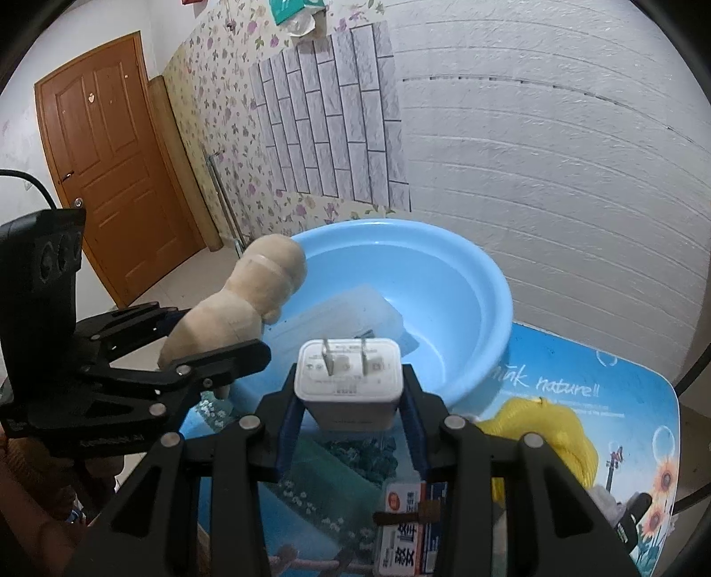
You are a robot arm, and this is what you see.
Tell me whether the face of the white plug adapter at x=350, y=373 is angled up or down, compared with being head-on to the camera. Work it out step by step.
Normal (right, down, forward): (-0.07, -0.67, -0.74)
Result: Up
